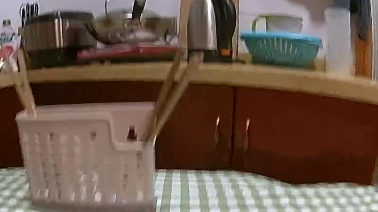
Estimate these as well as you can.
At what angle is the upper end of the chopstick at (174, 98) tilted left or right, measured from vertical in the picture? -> 30° right
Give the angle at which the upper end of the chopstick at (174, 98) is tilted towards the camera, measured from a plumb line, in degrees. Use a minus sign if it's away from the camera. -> 23
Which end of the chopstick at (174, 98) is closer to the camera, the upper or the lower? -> the upper end
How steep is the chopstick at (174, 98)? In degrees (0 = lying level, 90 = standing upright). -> 56°
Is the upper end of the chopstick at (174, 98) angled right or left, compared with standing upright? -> right
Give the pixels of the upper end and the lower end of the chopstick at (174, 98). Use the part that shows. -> (199, 53) and (149, 142)
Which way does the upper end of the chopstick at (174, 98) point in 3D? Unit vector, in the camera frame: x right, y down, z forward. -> x=0.47, y=-0.76, z=-0.45
